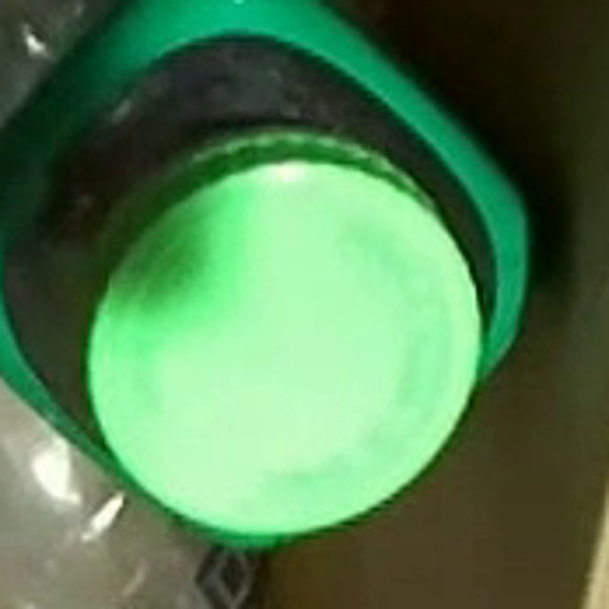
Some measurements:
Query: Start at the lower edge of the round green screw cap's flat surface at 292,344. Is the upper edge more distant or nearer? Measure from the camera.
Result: Nearer
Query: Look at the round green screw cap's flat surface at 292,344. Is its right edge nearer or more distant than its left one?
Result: More distant
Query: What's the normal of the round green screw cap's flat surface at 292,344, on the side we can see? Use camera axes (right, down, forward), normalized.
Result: (0.16, 0.36, -0.92)
